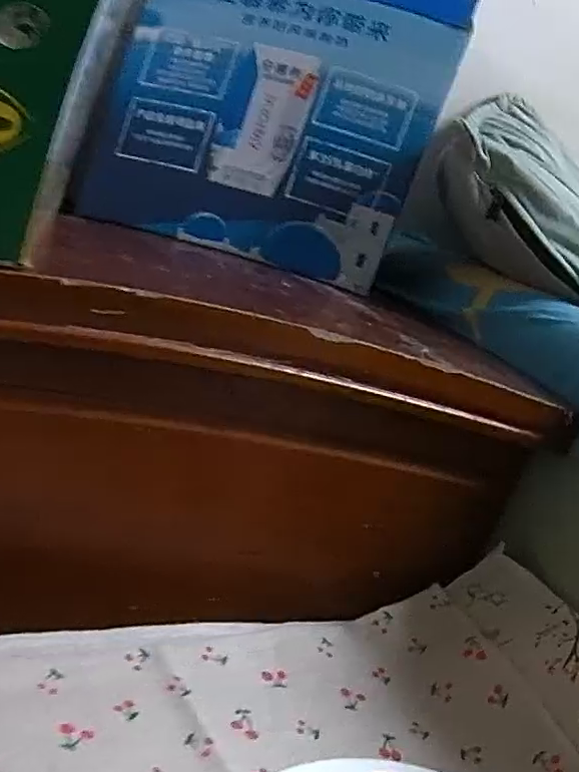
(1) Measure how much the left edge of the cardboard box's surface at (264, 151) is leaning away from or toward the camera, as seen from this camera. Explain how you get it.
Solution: Normal (right, down, forward): (-0.10, 0.22, -0.97)
Result: 8° away from the camera.
